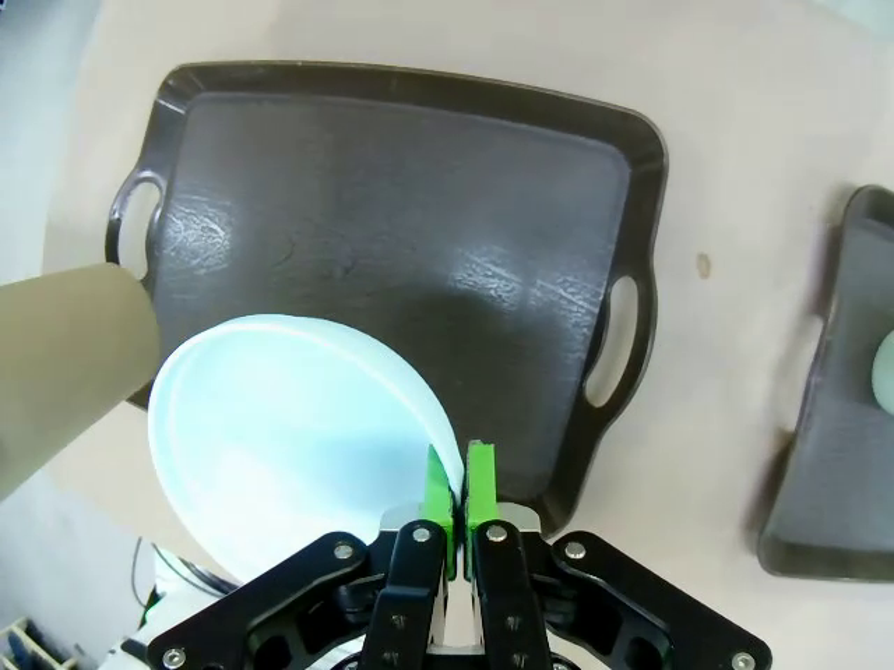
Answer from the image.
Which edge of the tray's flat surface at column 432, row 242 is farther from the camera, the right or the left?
left
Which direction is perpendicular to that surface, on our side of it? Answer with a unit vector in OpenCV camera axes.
[-0.18, 0.11, -0.98]
